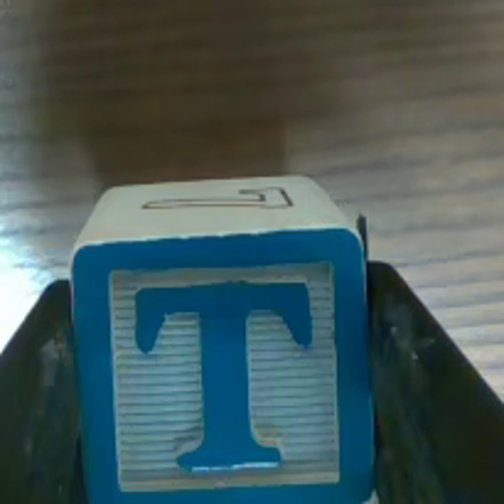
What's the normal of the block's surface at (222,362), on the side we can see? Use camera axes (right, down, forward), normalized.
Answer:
x=0.12, y=0.15, z=-0.98
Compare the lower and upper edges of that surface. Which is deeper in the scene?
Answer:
lower
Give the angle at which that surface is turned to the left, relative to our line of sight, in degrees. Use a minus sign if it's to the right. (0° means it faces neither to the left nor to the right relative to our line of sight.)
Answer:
-5
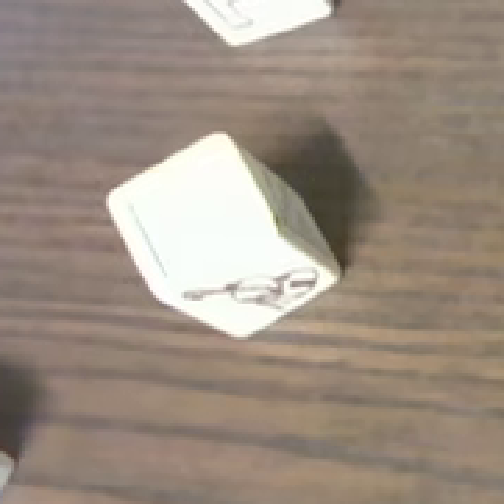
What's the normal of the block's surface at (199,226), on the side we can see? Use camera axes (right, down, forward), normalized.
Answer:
x=-0.48, y=-0.35, z=-0.80
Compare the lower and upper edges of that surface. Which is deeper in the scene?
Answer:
upper
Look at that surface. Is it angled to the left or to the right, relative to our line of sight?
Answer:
left
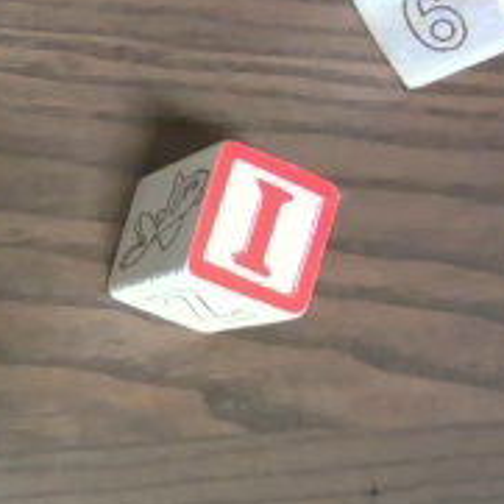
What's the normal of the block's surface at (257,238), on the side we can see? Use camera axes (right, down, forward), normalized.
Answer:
x=0.61, y=-0.18, z=-0.77
